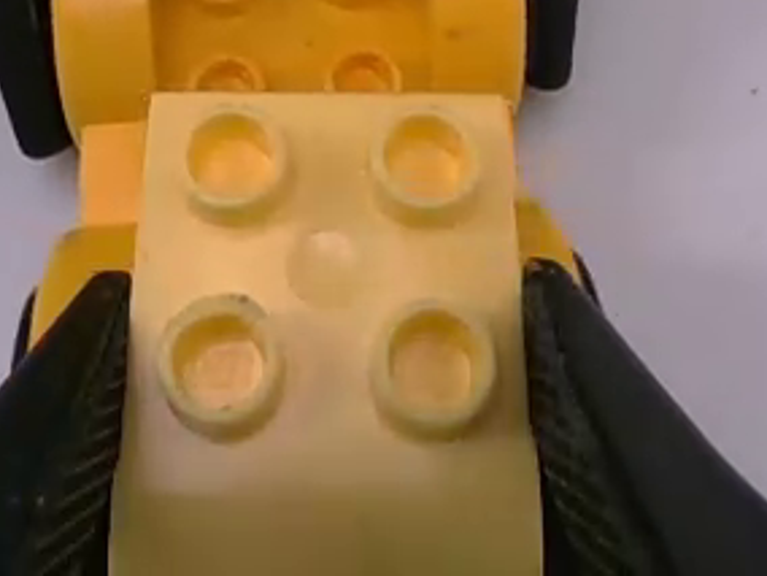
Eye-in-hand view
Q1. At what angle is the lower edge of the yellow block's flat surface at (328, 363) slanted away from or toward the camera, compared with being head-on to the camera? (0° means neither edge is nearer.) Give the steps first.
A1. Normal (right, down, forward): x=0.01, y=-0.21, z=-0.98
Result: 9° toward

